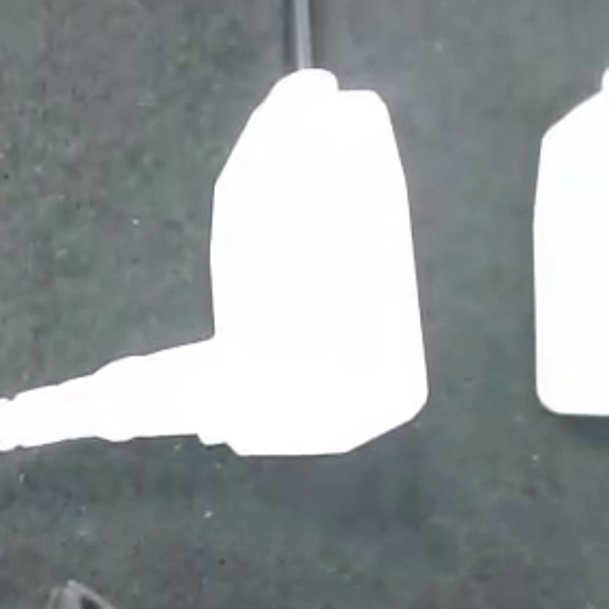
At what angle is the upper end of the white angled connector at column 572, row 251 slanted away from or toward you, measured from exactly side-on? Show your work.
Ends: upper column 575, row 78; lower column 568, row 415
Axis, lower to upper (right, down, forward): (0.02, -0.96, 0.27)
Result: Away from me by 18 degrees
